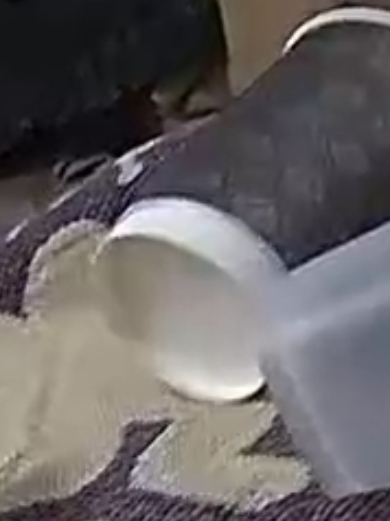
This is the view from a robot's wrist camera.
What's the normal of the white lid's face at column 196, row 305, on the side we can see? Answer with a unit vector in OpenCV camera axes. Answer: x=-0.63, y=0.43, z=-0.65
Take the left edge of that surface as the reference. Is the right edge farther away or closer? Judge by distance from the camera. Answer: Closer.
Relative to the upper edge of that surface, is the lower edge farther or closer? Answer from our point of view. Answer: Farther.
